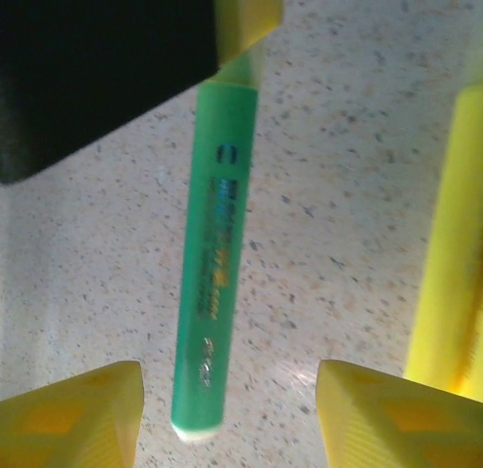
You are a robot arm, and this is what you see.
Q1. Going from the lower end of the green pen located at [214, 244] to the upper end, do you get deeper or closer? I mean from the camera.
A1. closer

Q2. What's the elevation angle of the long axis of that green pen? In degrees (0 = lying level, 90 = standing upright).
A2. 0°

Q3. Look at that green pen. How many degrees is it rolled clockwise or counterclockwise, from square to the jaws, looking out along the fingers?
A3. 6° clockwise

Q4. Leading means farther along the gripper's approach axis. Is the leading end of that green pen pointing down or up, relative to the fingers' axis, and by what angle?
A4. 74° up

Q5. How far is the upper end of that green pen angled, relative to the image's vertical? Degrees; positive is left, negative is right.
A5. -5

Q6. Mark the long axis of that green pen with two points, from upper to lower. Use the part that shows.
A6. [232, 51] and [196, 440]

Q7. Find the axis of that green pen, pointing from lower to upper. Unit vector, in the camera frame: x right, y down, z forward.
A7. (0.10, -0.98, -0.16)

